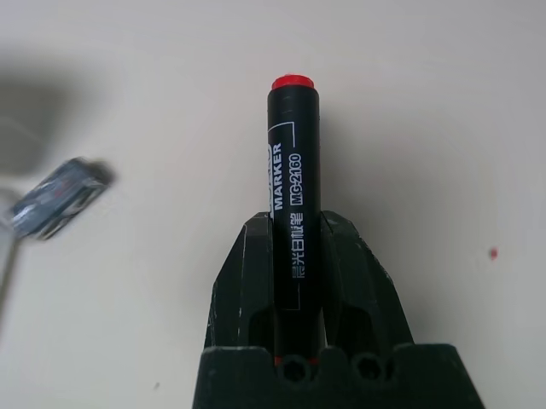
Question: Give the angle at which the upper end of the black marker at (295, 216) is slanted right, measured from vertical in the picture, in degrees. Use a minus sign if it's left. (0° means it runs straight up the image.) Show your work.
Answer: Ends: upper (291, 75); lower (297, 362)
Result: -1

